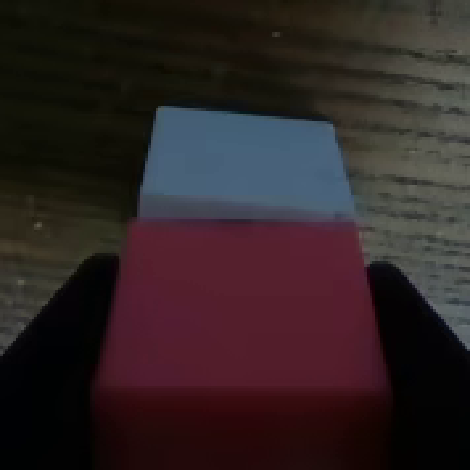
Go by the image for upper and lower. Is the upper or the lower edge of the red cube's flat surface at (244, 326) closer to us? lower
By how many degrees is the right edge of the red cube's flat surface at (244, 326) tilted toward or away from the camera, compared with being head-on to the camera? 5 deg away
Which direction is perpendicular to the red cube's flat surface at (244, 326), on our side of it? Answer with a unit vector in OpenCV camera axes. [0.05, -0.80, -0.59]
